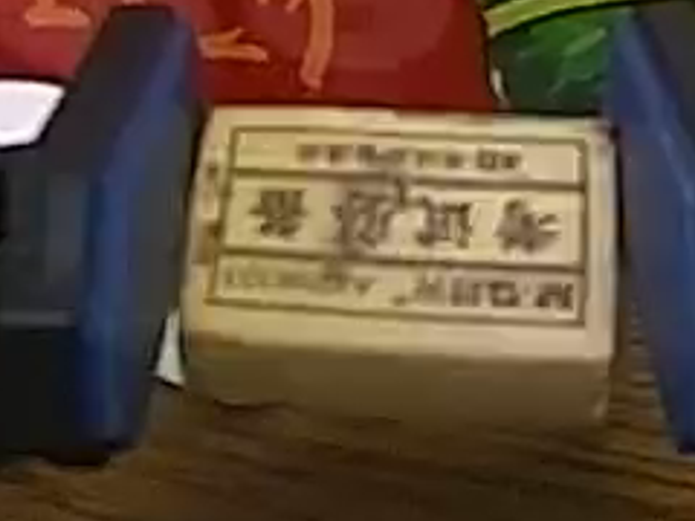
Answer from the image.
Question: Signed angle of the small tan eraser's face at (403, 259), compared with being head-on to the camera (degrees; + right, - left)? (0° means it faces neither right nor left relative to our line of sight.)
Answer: -2

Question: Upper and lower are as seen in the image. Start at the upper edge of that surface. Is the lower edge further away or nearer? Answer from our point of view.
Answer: nearer

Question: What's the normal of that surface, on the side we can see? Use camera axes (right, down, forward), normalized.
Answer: x=-0.05, y=-0.60, z=-0.80

